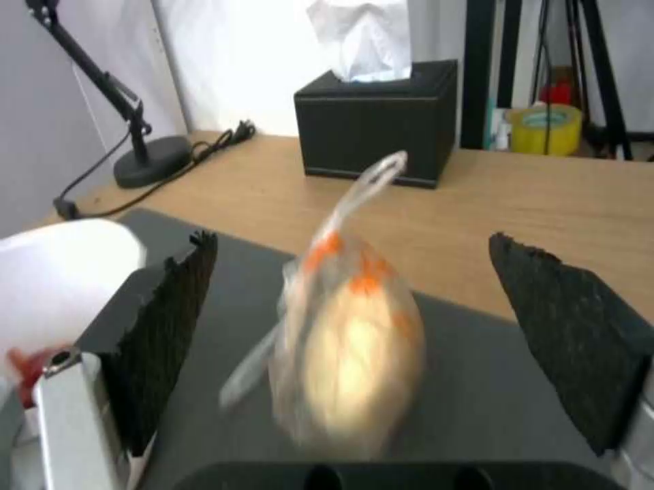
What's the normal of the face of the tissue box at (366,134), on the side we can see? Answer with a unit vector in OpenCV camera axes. [-0.48, 0.54, -0.70]
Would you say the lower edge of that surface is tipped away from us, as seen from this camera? yes
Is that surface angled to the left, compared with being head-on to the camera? yes
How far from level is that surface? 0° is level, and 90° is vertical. 89°
